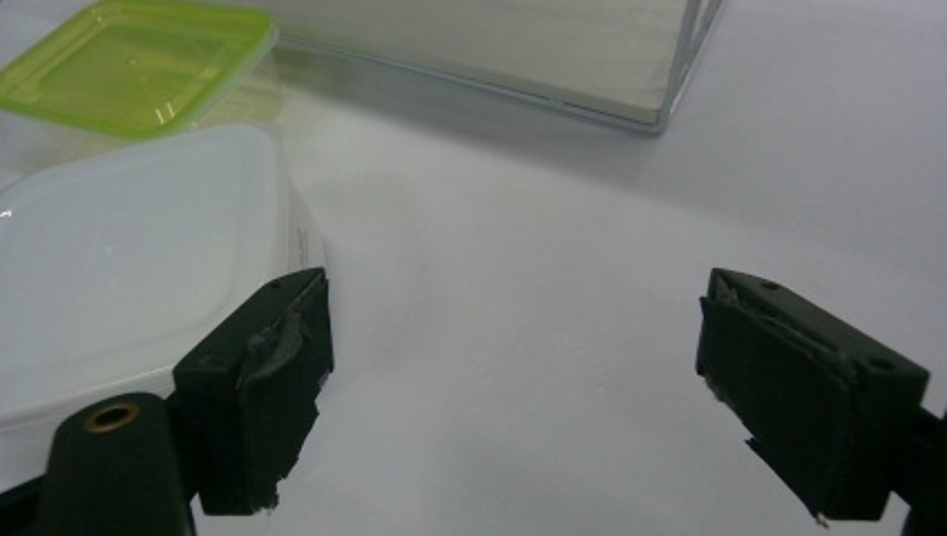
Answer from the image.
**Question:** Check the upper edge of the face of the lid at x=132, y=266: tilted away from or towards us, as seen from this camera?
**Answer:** Away.

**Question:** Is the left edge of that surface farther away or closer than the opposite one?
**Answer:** Farther away.

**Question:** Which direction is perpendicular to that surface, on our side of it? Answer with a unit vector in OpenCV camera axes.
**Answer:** (-0.13, -0.53, -0.84)

